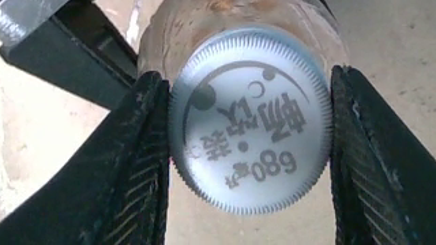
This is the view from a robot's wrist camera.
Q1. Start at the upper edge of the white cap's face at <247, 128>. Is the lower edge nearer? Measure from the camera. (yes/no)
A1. no

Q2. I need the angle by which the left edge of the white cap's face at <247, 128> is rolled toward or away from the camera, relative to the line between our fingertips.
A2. toward by 2 degrees

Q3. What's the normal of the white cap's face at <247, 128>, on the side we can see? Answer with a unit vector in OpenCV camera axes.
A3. x=-0.04, y=0.29, z=-0.96

